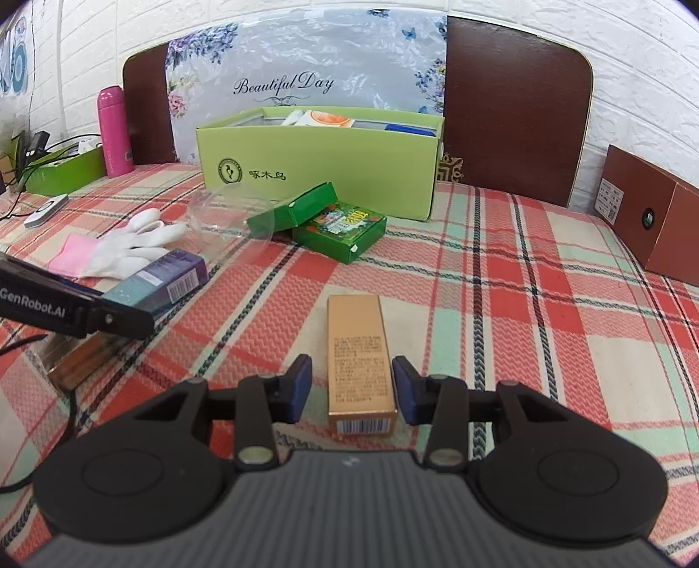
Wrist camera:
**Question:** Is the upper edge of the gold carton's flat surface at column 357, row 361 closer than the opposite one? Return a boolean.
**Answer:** false

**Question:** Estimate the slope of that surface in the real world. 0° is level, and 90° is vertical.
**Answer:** 2 degrees

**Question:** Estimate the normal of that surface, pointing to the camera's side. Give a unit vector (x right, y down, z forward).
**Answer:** x=-0.02, y=-0.78, z=-0.63

